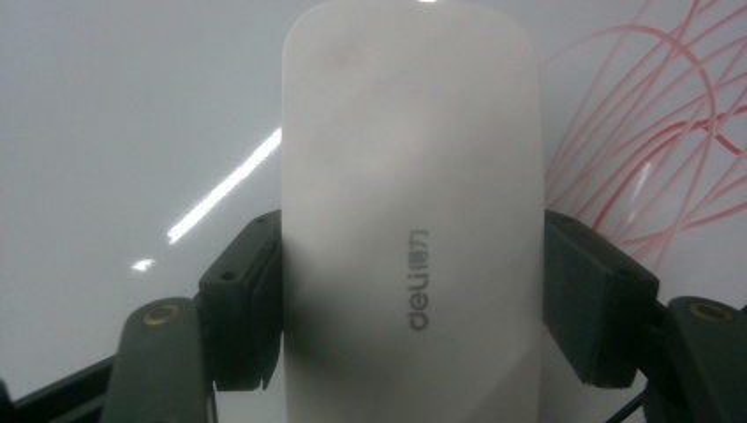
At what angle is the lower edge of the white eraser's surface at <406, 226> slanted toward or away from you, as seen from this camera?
2° away from me
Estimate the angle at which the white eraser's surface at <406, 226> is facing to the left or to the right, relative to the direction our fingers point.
1° to the right
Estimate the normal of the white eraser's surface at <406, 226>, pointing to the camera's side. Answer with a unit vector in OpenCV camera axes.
(0.02, 0.00, -1.00)
